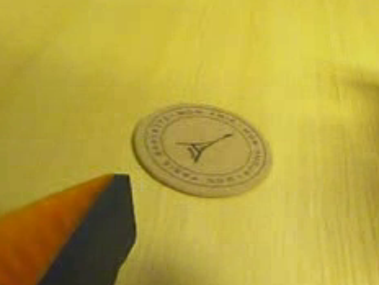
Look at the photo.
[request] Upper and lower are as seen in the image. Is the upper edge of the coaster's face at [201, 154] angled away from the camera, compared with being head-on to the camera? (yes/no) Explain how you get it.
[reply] Normal (right, down, forward): (0.21, -0.66, -0.72)
Result: yes
